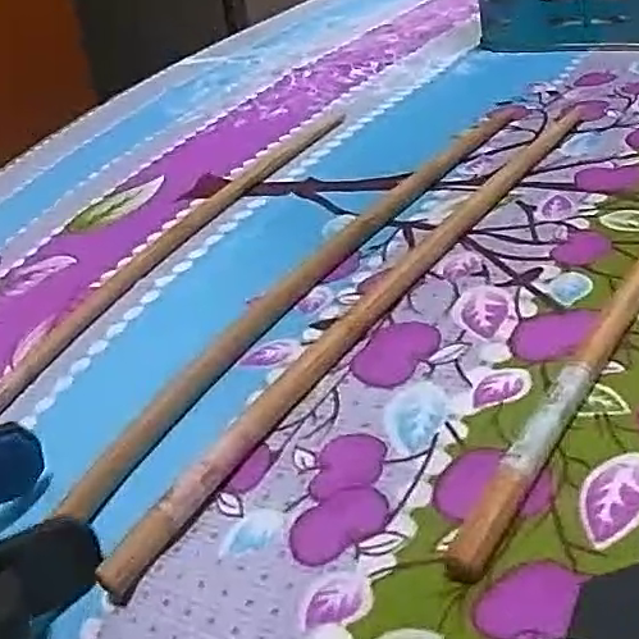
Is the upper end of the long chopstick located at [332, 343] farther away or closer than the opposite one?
Farther away.
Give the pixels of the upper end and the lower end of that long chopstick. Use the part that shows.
[584, 114] and [109, 594]
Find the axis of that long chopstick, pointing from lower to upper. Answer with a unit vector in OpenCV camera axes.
(0.61, -0.55, 0.57)
